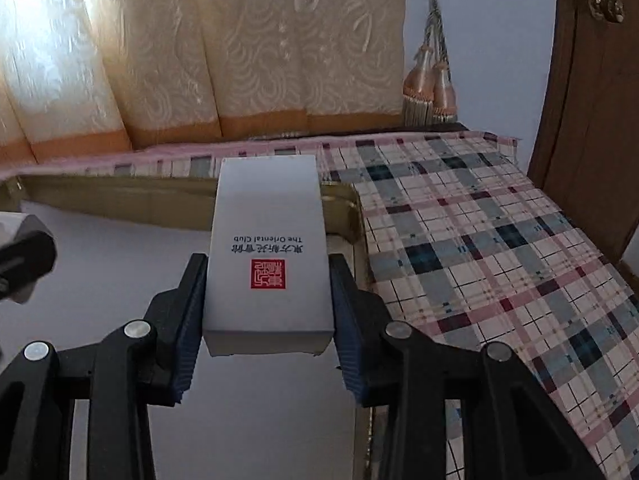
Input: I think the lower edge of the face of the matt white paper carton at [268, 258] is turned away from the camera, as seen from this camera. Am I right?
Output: no
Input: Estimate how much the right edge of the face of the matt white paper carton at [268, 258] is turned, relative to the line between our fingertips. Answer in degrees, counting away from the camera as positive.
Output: -1
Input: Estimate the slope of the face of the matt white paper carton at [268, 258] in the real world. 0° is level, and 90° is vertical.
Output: 14 degrees
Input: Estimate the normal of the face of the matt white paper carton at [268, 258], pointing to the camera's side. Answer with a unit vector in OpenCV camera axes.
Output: (0.11, -0.55, -0.83)
